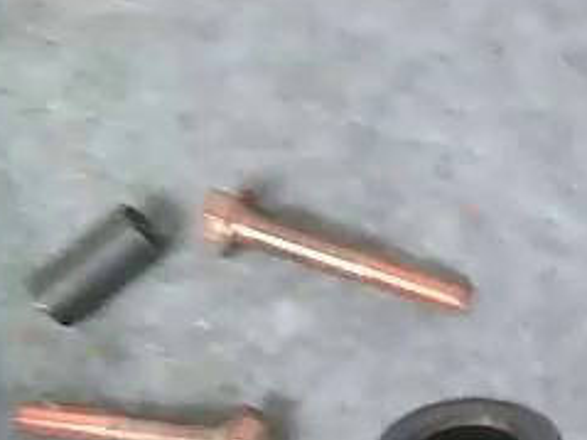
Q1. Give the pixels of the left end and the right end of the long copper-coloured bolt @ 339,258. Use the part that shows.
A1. 201,212 and 469,302

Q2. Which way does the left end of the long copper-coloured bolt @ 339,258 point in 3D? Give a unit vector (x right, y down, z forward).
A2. x=-0.91, y=-0.30, z=0.28

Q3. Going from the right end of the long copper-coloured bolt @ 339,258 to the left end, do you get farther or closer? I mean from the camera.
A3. Farther.

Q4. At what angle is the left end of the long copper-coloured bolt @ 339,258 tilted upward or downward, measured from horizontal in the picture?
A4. 19° up.

